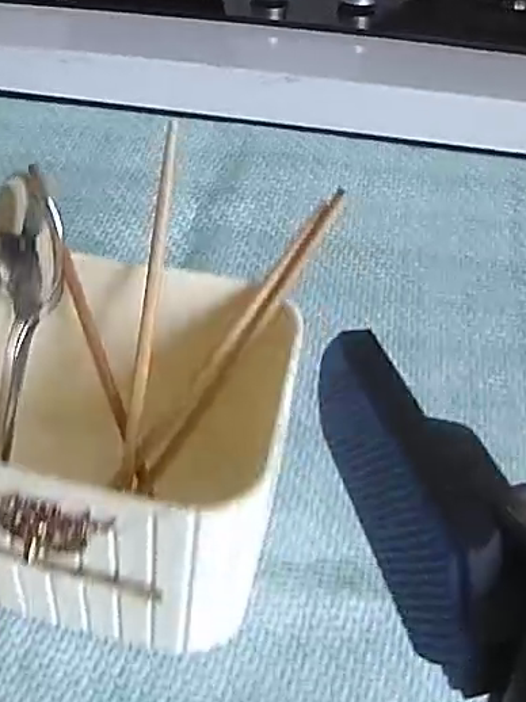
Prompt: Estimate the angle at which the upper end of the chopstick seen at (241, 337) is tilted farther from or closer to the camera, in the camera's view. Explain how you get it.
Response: Ends: upper (338, 187); lower (139, 481)
Axis, lower to upper (right, down, forward): (0.55, -0.83, -0.08)
Result: 5 deg closer

